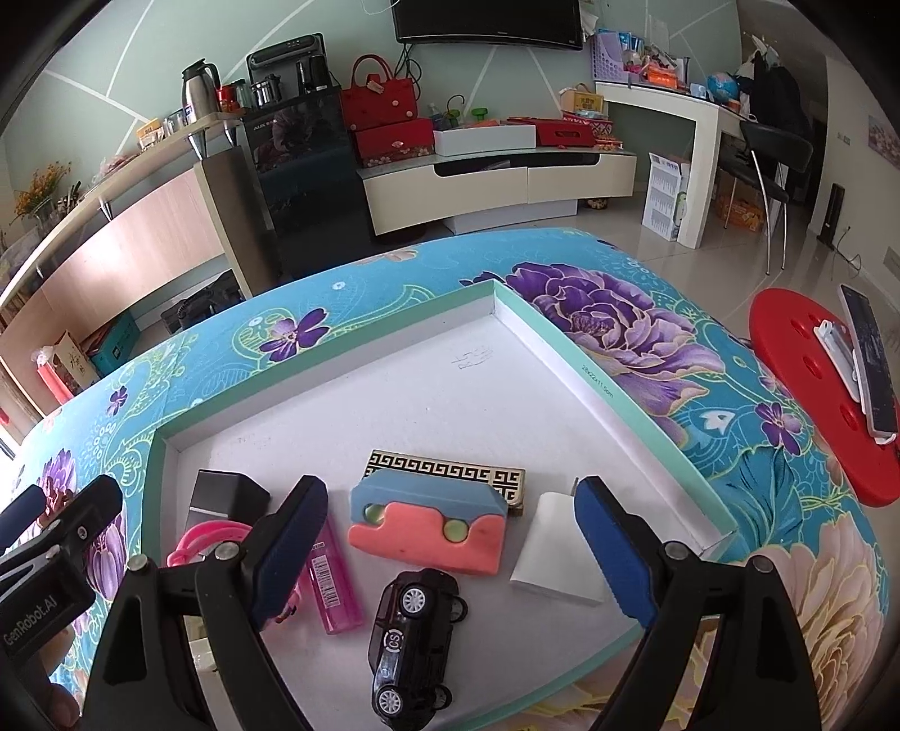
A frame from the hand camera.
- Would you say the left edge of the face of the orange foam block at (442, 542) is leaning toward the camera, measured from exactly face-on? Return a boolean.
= false
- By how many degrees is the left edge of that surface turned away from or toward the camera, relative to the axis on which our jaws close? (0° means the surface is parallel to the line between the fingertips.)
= away from the camera by 12 deg
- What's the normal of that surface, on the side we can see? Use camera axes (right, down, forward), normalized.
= x=-0.20, y=-0.31, z=-0.93
